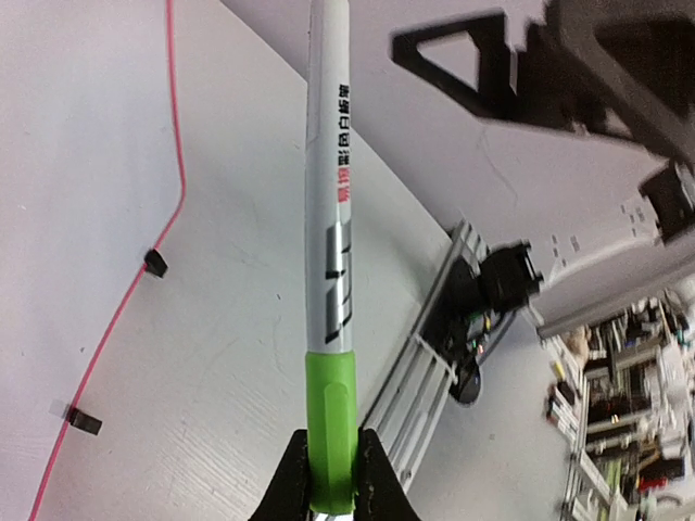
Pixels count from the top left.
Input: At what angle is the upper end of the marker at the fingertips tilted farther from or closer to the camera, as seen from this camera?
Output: 7° farther from the camera.
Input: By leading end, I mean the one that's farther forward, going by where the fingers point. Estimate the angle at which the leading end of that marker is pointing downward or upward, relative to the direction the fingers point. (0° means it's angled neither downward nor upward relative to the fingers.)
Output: 60° upward.
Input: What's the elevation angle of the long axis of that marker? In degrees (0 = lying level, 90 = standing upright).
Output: 22°.
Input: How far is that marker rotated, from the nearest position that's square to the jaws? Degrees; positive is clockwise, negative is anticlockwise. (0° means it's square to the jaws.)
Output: -1
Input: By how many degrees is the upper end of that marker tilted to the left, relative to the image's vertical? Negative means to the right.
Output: 1
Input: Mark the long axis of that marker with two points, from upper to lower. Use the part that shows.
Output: <327, 0> and <333, 515>
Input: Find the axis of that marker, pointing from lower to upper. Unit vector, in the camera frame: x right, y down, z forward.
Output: [-0.01, -1.00, 0.06]
